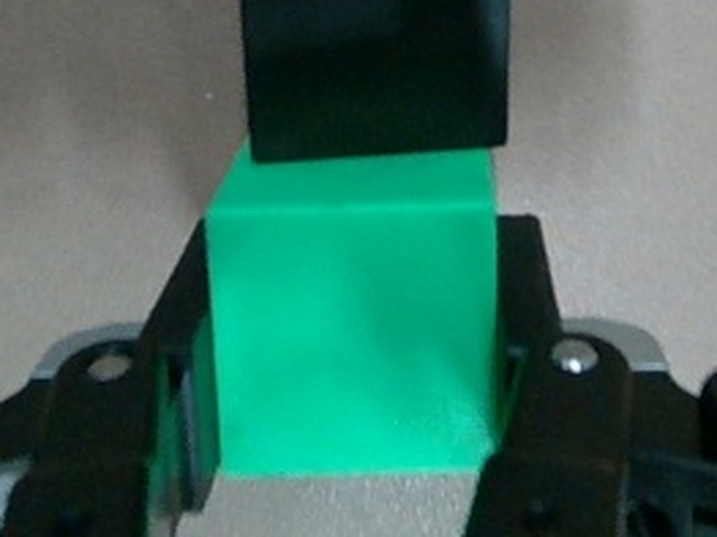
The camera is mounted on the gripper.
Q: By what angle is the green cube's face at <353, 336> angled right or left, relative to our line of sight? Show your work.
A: Normal (right, down, forward): [-0.02, 0.38, -0.92]
Result: Left by 1 degree.
